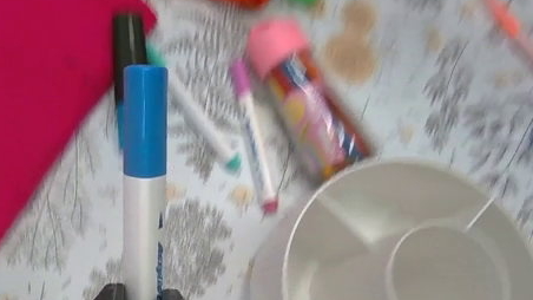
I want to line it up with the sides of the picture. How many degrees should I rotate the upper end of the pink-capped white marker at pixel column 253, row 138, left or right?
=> Turn it right by 12°.
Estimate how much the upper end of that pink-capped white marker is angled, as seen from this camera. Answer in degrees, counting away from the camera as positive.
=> 20
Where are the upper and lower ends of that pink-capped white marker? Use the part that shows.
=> column 236, row 59 and column 270, row 213
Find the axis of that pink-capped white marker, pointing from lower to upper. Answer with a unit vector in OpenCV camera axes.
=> x=-0.22, y=-0.93, z=0.31
